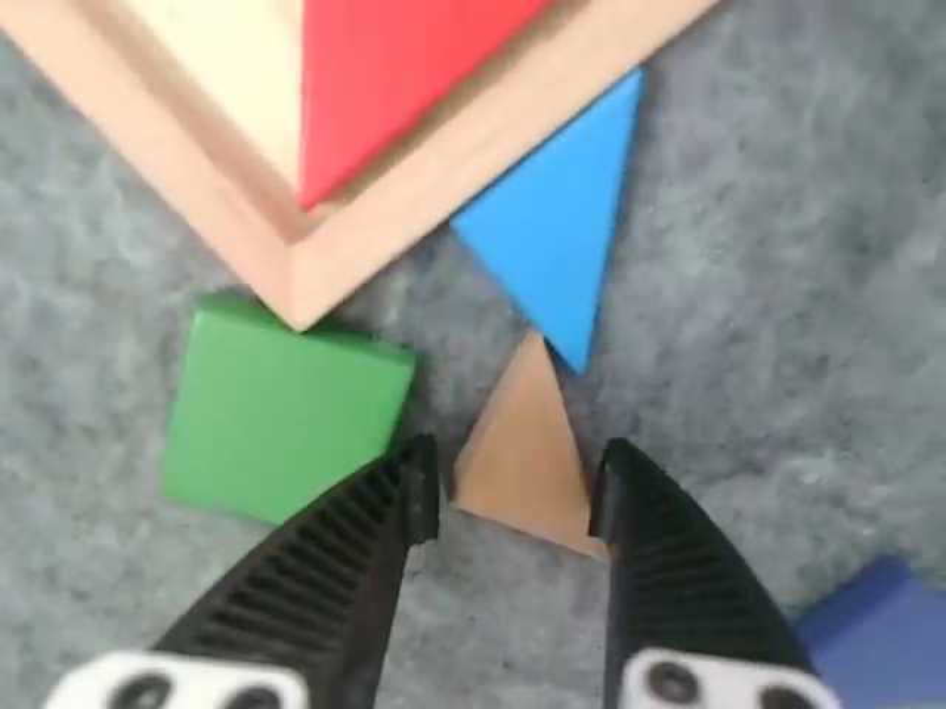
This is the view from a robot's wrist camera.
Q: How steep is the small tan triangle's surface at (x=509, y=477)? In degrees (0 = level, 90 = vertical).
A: 3 deg.
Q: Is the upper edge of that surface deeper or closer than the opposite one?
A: Closer.
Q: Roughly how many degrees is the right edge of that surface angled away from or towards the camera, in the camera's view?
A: Away from the camera by 8 deg.
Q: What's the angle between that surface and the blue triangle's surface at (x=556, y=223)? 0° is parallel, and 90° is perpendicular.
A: 7 deg.
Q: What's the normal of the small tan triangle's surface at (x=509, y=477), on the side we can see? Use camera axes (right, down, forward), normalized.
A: x=0.07, y=0.30, z=-0.95
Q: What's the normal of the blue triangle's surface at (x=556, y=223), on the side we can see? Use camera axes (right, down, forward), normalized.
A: x=0.02, y=0.39, z=-0.92
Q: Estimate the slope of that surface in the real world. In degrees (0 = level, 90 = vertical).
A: 4 deg.
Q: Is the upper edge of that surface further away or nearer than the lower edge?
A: Nearer.
